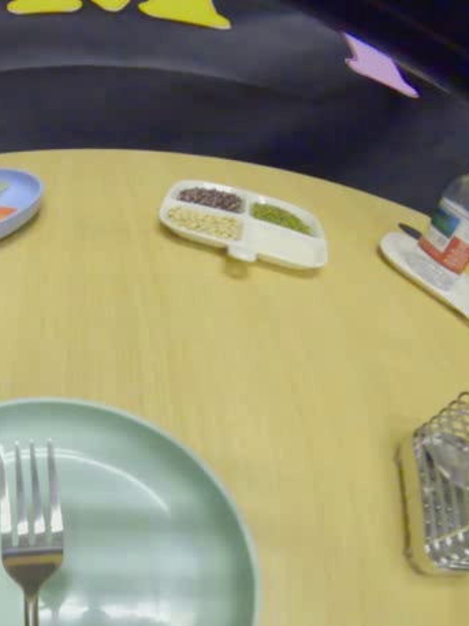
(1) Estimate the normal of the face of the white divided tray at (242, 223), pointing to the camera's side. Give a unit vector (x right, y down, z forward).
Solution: (0.24, -0.74, -0.63)
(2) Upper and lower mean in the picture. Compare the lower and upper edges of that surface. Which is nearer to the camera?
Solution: lower
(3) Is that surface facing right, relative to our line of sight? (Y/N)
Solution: Y
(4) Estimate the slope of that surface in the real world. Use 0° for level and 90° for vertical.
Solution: 1 degree
